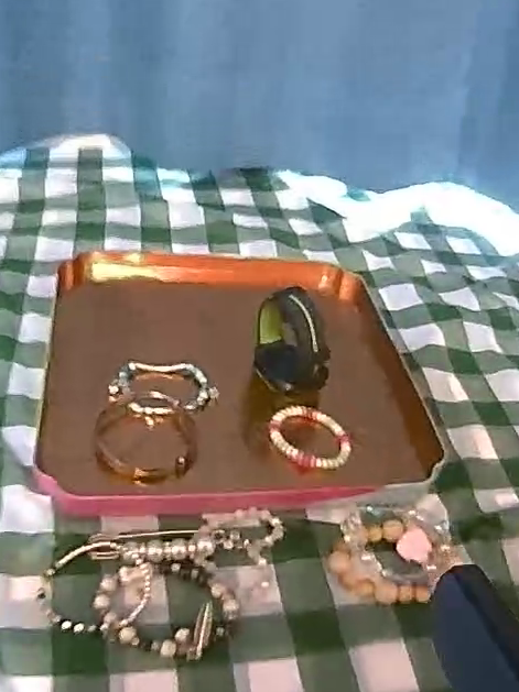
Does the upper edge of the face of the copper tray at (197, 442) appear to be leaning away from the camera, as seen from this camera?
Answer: Yes
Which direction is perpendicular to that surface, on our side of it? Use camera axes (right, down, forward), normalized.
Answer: [0.15, -0.78, -0.61]
